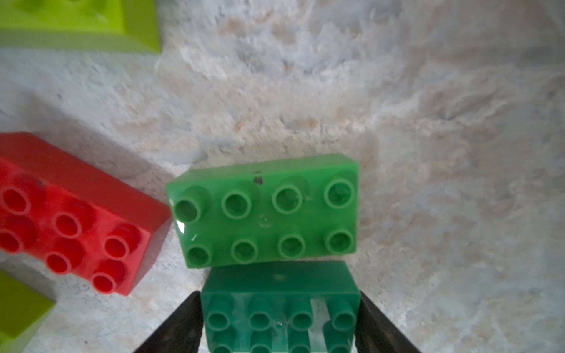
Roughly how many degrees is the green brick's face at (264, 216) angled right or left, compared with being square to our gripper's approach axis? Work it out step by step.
Normal (right, down, forward): x=0.02, y=0.23, z=-0.97
Fingers: x=-0.03, y=-0.41, z=0.91
Result: 0 degrees

